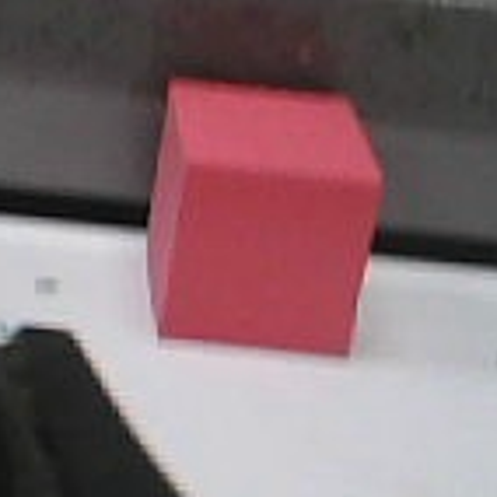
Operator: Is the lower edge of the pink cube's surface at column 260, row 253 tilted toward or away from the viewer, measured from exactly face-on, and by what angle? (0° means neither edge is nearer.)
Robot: 27° away
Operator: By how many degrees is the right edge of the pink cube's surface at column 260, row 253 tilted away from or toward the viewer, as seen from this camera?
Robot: 6° away
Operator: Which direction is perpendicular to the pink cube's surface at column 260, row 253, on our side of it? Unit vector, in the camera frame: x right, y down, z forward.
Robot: x=0.08, y=0.45, z=-0.89
